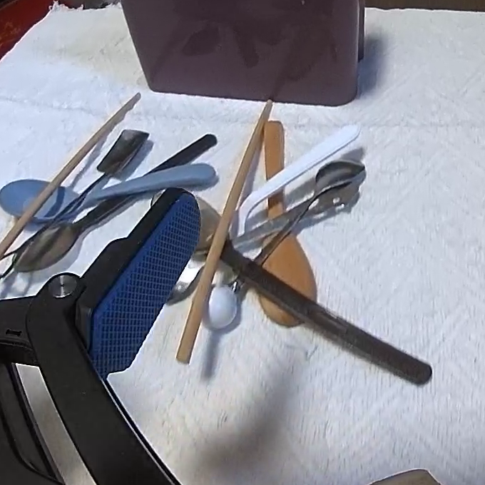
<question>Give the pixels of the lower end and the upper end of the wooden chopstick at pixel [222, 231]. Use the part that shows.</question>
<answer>[181, 362] and [270, 100]</answer>
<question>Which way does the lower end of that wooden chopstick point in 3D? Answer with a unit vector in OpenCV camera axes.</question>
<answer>[-0.23, 0.76, -0.61]</answer>
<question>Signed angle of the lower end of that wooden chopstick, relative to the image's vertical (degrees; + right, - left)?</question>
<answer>-19</answer>
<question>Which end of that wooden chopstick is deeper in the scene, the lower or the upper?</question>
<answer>Upper</answer>
